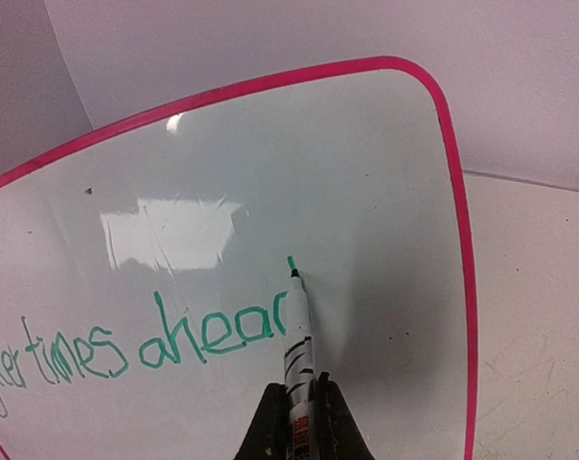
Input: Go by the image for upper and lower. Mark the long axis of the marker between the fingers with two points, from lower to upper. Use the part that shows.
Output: (304, 459) and (295, 256)
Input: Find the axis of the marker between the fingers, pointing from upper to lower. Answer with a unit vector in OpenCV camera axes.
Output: (0.00, 0.37, -0.93)
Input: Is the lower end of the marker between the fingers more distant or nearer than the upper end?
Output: nearer
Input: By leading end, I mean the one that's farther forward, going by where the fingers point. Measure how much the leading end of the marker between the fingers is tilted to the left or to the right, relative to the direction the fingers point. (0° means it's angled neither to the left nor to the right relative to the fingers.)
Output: to the left by 2°
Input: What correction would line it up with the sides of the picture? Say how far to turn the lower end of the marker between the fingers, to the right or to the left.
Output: turn it to the left by 2°
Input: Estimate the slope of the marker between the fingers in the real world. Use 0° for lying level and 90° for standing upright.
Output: 23°
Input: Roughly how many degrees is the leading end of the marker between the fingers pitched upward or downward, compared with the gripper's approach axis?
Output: downward by 4°
